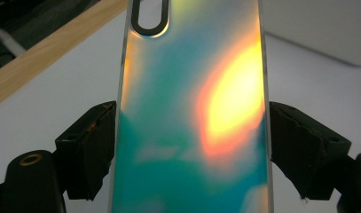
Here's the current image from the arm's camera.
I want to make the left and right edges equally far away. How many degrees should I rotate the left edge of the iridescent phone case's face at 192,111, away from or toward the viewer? Turn it away from the viewer by 5°
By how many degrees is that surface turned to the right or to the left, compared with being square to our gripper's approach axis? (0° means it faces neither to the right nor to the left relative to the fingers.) To the left by 1°
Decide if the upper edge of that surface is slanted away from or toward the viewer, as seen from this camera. Away from the viewer
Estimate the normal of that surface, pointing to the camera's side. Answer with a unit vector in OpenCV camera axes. x=0.03, y=-0.19, z=-0.98
